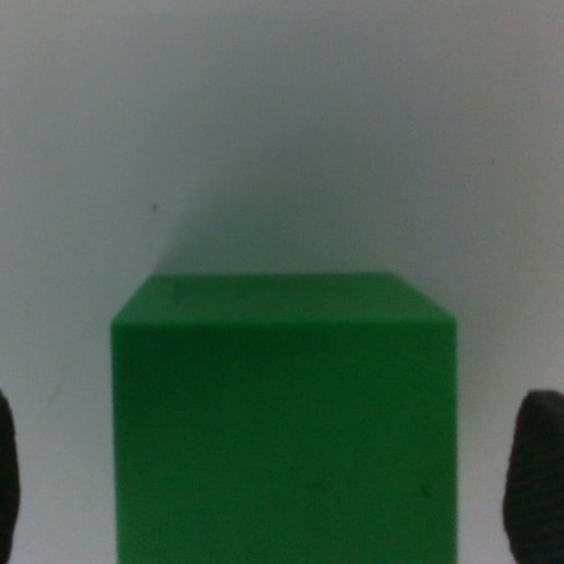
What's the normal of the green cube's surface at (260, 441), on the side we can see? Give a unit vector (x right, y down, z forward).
[0.10, 0.11, -0.99]
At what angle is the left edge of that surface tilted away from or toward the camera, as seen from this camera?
toward by 4°
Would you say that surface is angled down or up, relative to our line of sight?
down
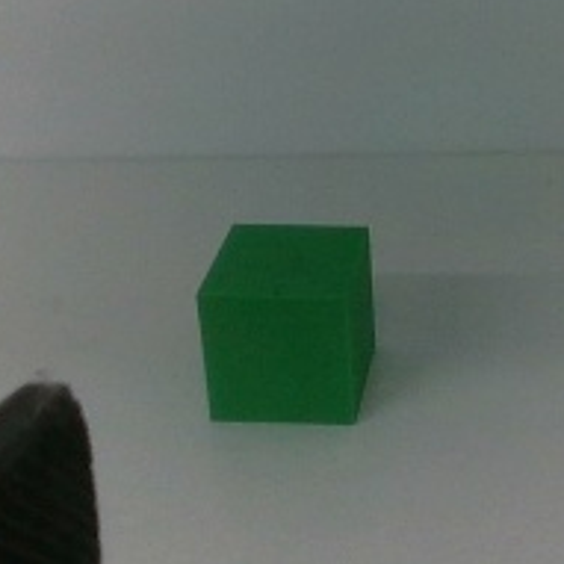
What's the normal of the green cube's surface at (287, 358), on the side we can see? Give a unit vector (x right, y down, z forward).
[-0.18, 0.51, -0.84]
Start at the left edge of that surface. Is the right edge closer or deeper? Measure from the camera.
closer
